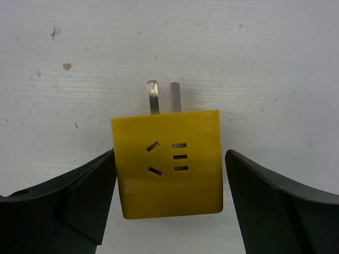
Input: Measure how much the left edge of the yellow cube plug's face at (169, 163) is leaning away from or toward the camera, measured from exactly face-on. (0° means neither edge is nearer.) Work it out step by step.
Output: Normal (right, down, forward): (-0.03, 0.09, -1.00)
Result: away by 2°
